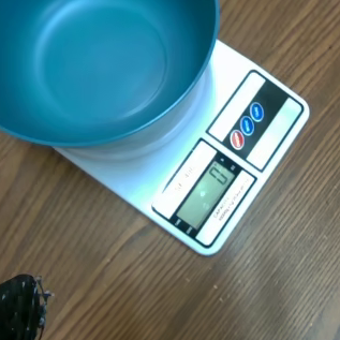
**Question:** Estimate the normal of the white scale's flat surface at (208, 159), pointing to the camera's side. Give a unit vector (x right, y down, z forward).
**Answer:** [-0.01, -0.13, -0.99]

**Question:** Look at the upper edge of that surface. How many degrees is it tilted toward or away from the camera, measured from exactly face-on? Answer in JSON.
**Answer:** {"direction": "away", "degrees": 9}

